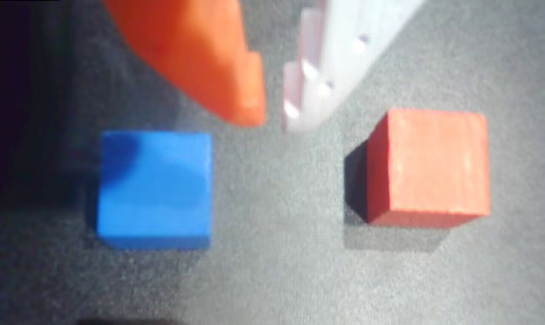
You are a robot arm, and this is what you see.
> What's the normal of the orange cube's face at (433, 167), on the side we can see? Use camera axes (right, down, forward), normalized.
(-0.01, -0.29, -0.96)
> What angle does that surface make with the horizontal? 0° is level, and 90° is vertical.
2°
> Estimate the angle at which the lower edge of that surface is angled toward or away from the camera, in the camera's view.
Toward by 17°
